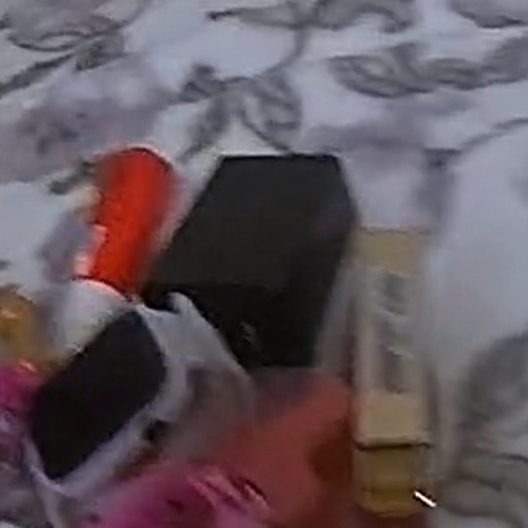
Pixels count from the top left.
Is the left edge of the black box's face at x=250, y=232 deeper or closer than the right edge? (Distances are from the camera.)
deeper
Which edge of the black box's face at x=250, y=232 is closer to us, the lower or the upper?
the lower edge
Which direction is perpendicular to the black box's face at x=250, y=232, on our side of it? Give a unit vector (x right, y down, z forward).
[-0.29, -0.70, -0.65]
